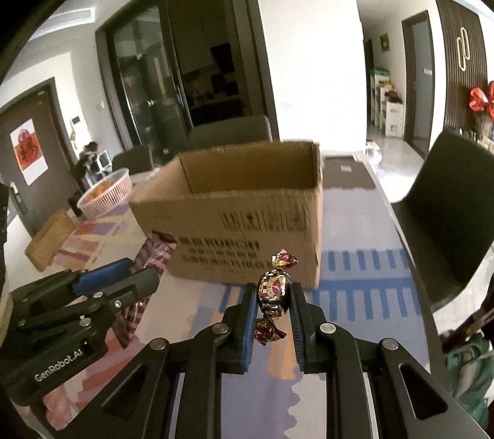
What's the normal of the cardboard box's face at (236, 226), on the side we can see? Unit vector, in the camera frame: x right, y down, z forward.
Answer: x=-0.27, y=0.64, z=-0.72
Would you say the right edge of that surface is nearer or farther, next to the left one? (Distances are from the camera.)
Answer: Nearer.
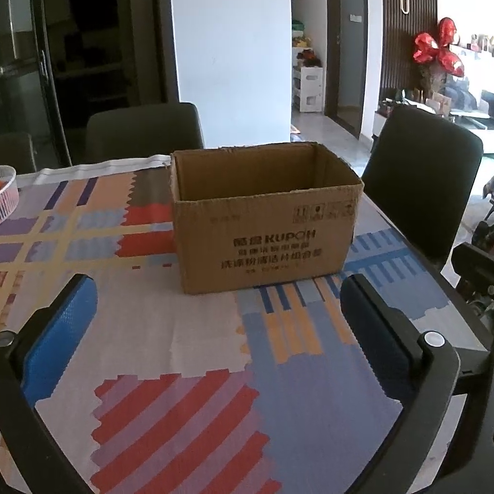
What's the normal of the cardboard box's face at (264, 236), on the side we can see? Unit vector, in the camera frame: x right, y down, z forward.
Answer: x=0.17, y=0.65, z=-0.74
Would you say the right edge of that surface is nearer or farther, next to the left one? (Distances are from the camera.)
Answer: Farther.
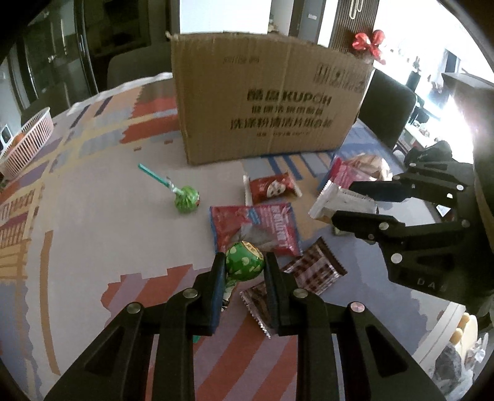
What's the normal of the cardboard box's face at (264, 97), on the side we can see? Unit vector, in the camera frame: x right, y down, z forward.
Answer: x=0.26, y=0.80, z=-0.54
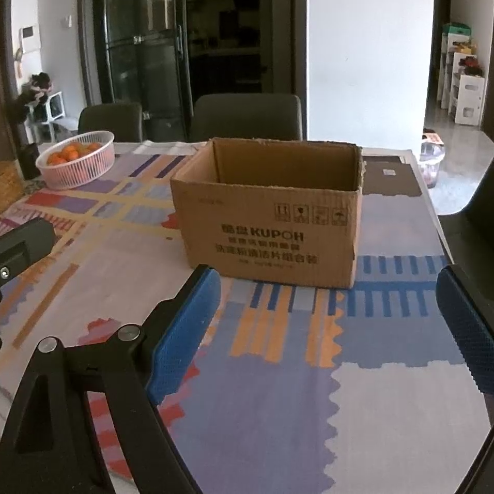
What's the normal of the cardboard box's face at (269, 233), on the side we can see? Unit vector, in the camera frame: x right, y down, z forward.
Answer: x=-0.30, y=0.64, z=-0.71
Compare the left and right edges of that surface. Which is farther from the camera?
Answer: Left.
